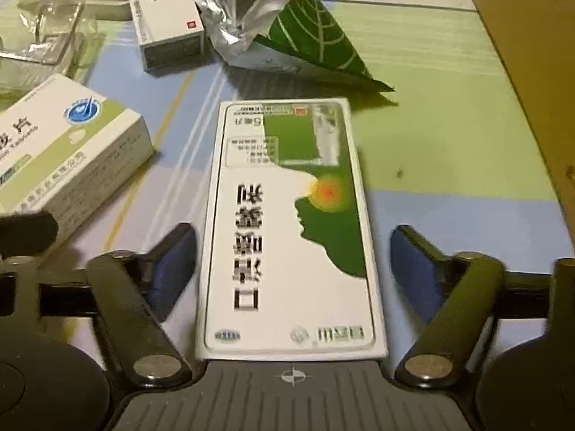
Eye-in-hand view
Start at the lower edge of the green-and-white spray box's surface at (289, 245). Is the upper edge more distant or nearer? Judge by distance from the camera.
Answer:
more distant
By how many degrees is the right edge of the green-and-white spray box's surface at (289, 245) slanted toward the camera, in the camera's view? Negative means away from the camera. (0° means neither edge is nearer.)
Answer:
-1
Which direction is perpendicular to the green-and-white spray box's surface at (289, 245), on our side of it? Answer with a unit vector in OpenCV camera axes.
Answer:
[0.02, -0.59, -0.81]
